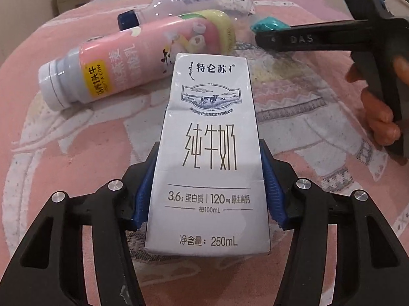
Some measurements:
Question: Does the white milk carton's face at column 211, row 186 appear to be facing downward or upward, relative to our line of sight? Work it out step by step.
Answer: Normal (right, down, forward): x=0.04, y=-0.47, z=-0.88
Result: Upward

